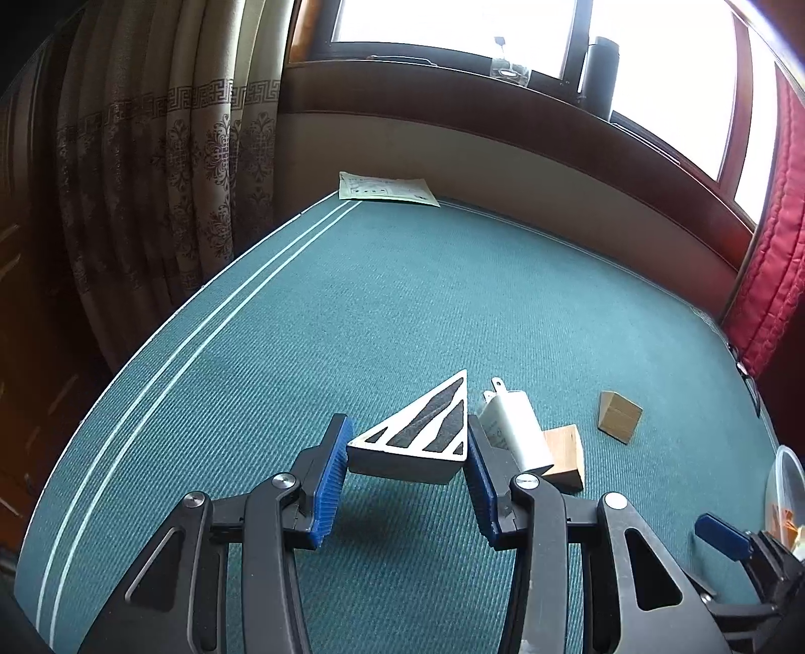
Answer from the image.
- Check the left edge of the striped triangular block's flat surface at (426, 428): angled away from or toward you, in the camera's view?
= toward me
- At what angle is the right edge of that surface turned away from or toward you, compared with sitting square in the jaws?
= 5 deg away from me
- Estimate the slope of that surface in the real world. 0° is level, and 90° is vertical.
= 4 deg
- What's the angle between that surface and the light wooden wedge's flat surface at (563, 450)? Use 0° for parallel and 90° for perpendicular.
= 39 deg
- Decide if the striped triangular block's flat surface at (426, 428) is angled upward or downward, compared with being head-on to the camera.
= upward
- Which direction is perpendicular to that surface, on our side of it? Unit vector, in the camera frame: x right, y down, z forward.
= (0.09, -0.74, -0.66)
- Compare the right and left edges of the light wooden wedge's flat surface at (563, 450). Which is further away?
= the left edge
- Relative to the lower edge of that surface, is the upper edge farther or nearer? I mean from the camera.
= farther
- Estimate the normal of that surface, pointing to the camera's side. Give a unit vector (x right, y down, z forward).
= (-0.52, -0.74, -0.43)
